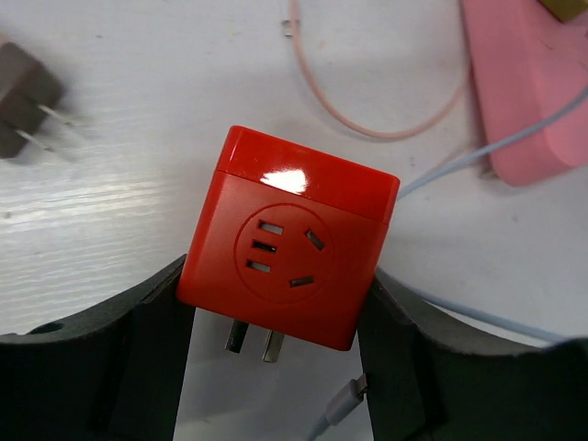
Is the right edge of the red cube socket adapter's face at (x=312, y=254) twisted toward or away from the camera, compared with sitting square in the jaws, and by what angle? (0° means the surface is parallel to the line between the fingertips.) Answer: away by 3 degrees
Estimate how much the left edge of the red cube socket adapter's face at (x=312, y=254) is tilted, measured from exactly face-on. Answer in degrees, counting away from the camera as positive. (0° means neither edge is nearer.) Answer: -6
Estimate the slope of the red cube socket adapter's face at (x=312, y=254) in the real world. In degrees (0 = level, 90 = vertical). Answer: 12 degrees
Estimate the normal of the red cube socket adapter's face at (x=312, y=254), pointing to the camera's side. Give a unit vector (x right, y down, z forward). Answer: [0.05, 0.00, -1.00]
